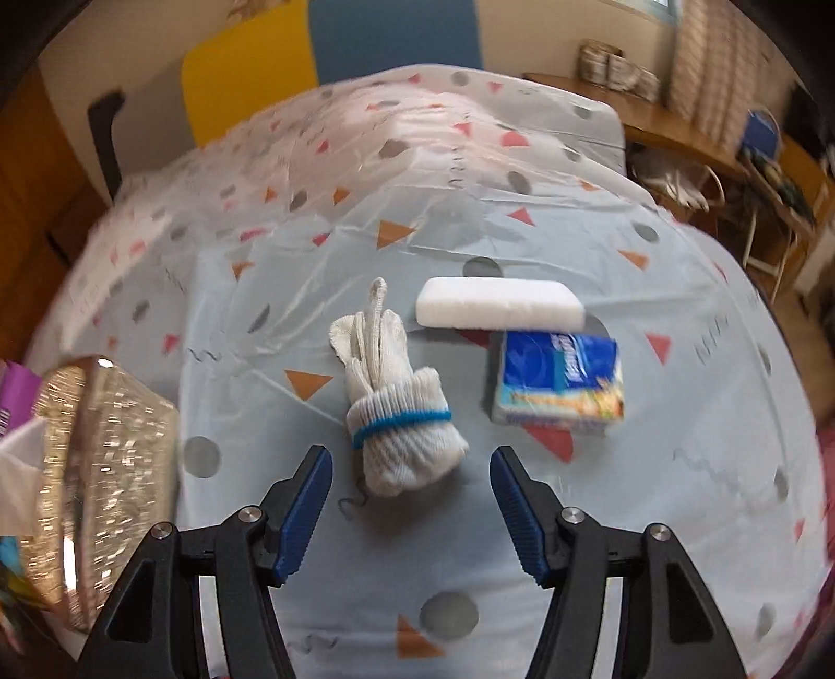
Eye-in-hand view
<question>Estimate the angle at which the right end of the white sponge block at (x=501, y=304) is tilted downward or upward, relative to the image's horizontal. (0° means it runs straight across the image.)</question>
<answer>Down by 1°</answer>
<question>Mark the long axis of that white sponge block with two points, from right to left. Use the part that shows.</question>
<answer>(x=587, y=308) and (x=415, y=304)</answer>
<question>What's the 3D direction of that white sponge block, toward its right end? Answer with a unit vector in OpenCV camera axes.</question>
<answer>(0.99, 0.01, -0.17)</answer>
